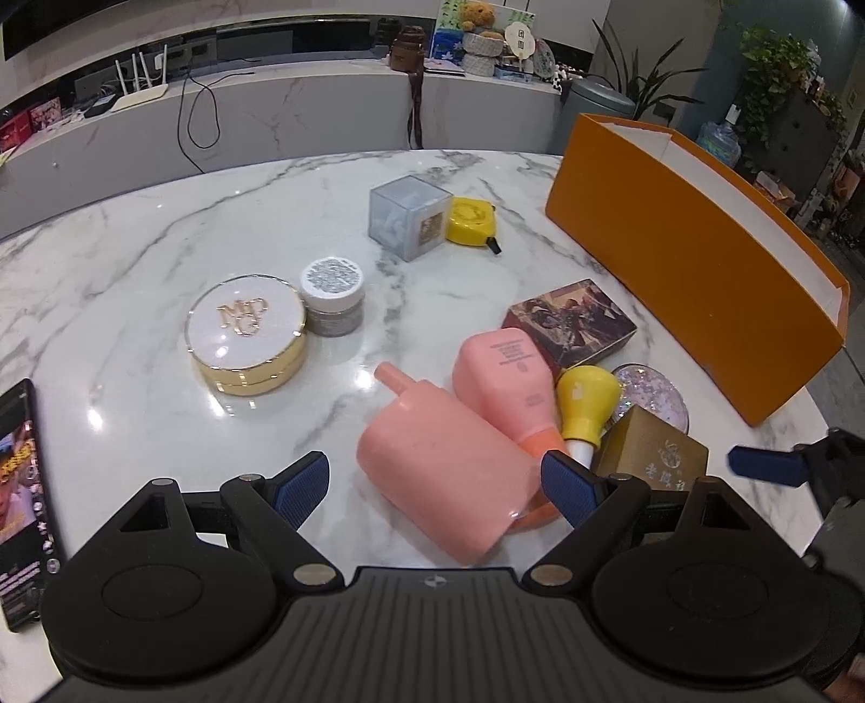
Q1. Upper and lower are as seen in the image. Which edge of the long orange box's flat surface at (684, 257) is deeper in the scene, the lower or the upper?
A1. lower

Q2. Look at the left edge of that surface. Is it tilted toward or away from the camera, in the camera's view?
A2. away

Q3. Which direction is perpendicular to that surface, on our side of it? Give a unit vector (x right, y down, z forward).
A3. (-0.84, 0.33, -0.43)

